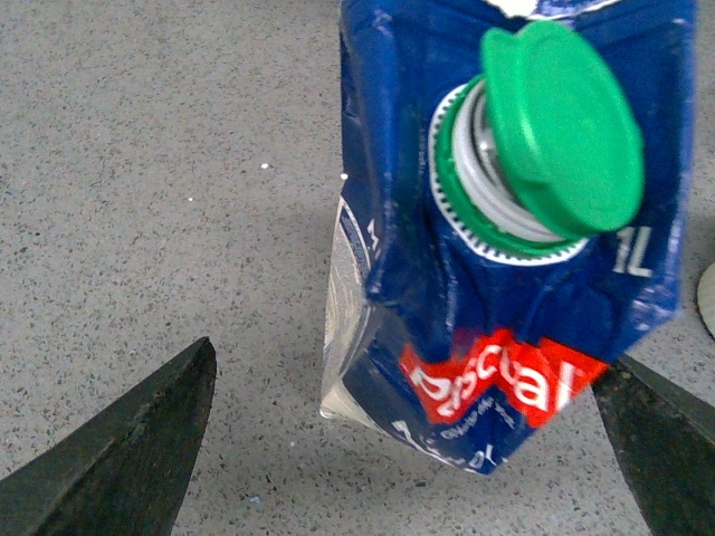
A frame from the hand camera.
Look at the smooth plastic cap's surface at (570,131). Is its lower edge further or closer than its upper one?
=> closer
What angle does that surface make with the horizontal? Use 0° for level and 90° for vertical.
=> 27 deg
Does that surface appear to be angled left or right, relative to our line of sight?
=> right
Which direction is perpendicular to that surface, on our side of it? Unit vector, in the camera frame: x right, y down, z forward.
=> x=0.45, y=-0.19, z=-0.87
